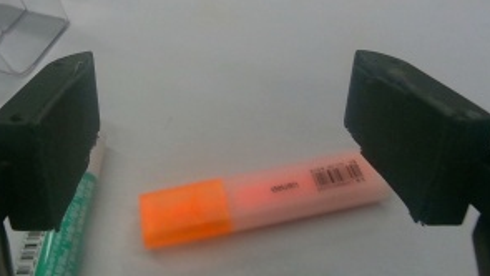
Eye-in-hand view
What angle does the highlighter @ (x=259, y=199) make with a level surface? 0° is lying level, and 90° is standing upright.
0 deg

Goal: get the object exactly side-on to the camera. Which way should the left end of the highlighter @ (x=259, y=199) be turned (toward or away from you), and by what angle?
turn it away from me by 10 deg

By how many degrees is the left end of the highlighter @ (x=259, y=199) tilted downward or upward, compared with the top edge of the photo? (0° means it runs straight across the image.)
downward by 13 deg

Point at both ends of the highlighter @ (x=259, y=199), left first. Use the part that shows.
(x=141, y=225) and (x=383, y=171)

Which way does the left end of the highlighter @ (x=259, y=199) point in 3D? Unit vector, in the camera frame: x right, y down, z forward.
[-0.96, 0.21, -0.16]

